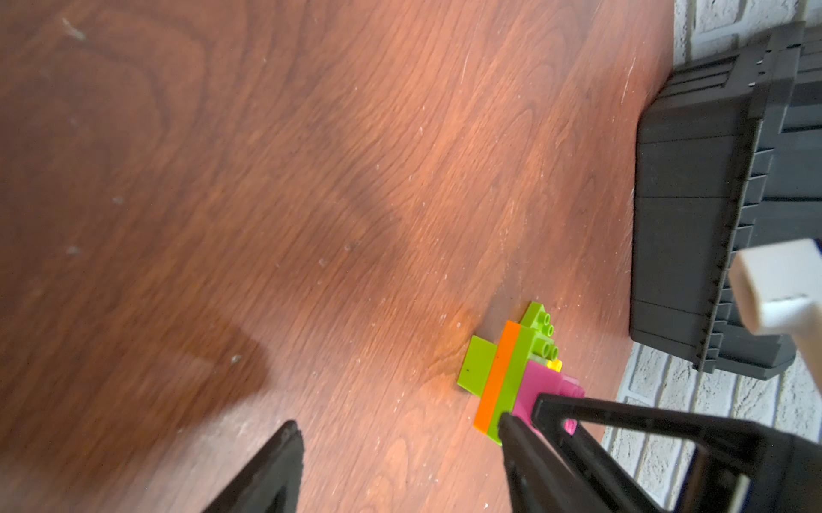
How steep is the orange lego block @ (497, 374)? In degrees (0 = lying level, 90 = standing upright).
1°
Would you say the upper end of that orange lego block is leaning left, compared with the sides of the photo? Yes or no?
No
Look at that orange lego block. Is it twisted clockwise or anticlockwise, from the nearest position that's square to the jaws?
Clockwise
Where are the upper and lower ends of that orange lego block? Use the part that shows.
(514, 322) and (478, 431)
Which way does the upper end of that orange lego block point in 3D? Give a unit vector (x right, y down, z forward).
[0.36, -0.93, 0.11]
